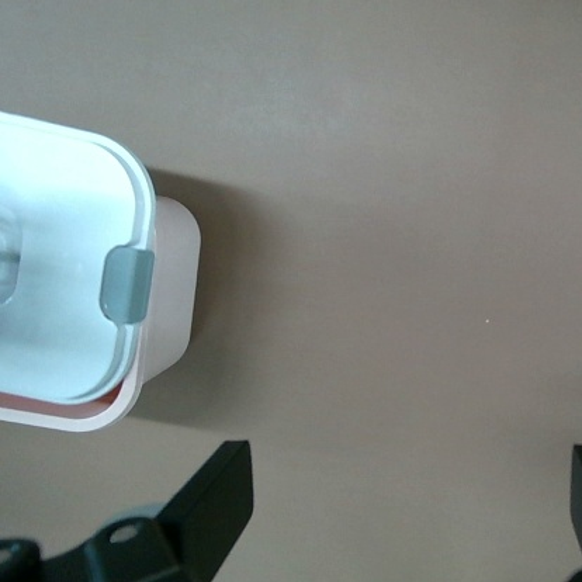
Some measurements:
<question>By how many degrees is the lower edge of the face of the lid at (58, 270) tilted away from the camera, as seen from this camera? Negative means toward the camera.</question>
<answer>7</answer>
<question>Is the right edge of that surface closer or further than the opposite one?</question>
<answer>Closer.</answer>
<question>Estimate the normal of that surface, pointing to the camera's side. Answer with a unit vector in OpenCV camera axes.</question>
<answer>(-0.30, 0.13, -0.94)</answer>
